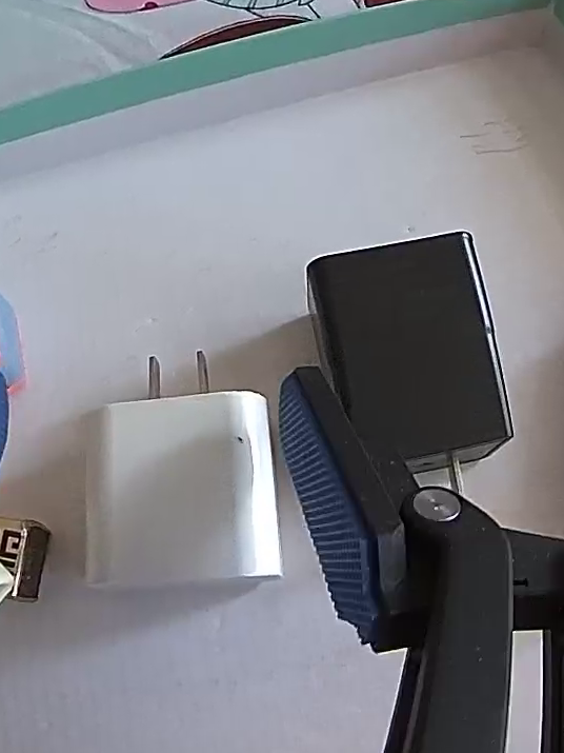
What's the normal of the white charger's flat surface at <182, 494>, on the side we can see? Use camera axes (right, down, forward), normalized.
(-0.04, -0.32, -0.95)
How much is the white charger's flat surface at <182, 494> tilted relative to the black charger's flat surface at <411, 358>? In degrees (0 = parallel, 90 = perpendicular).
6°
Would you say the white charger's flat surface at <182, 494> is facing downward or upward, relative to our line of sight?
Up
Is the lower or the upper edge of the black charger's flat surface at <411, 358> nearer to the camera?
Lower
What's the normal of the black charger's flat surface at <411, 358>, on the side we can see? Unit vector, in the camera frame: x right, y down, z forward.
(-0.04, -0.23, -0.97)
